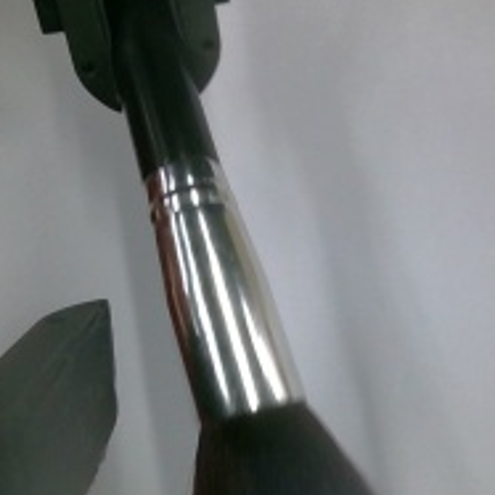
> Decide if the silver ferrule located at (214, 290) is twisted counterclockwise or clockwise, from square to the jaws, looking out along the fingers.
counterclockwise
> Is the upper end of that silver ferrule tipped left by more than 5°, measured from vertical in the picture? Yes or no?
yes
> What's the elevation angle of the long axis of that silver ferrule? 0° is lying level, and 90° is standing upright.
2°
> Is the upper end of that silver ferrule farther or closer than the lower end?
farther
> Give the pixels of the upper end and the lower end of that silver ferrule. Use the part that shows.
(172, 163) and (256, 414)
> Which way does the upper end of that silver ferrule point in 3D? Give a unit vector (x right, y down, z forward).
x=-0.31, y=-0.88, z=0.36
